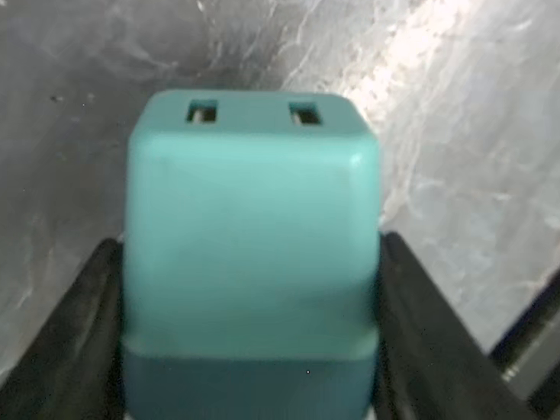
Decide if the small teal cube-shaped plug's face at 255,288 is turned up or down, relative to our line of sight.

Down

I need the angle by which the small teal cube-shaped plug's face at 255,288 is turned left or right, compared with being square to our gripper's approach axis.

3 deg right

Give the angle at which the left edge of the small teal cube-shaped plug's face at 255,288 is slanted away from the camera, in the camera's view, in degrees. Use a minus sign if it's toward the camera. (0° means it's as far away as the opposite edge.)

-4

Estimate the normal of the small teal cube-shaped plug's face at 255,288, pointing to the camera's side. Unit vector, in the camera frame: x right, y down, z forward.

[0.10, 0.41, -0.91]

